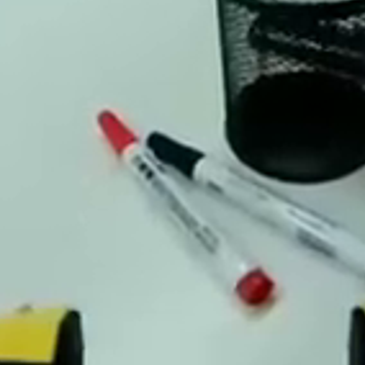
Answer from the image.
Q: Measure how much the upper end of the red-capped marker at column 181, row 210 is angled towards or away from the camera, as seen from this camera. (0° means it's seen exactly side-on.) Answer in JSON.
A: {"direction": "away", "degrees": 34}
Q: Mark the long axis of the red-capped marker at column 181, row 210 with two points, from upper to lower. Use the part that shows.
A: column 99, row 113 and column 267, row 303
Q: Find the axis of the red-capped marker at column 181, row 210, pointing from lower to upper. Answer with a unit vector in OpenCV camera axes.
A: [-0.55, -0.61, 0.56]
